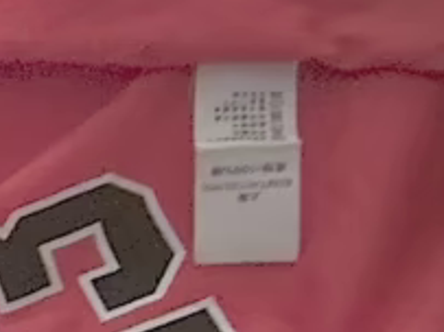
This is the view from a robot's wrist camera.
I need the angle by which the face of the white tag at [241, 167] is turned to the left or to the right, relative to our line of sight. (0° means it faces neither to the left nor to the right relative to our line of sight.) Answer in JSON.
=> {"direction": "right", "degrees": 6}
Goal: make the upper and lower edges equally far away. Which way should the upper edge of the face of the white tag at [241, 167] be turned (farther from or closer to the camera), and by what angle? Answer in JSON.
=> {"turn": "closer", "degrees": 12}
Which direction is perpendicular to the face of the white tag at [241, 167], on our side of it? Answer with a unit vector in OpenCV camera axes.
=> (0.09, -0.21, -0.97)
